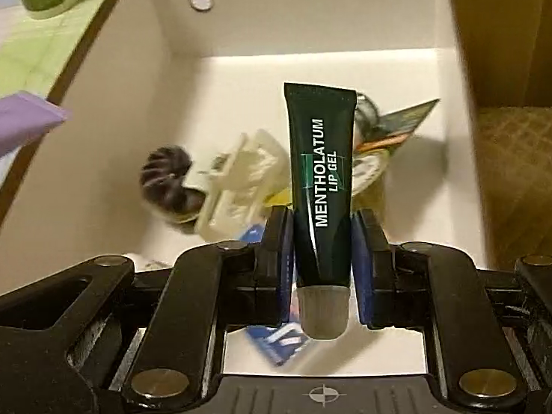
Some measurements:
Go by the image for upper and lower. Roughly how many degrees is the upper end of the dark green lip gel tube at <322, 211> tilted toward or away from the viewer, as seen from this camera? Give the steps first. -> Ends: upper <318, 82>; lower <326, 339>
Axis, lower to upper (right, down, forward): [-0.02, -1.00, 0.03]
Result: 1 deg away from the viewer
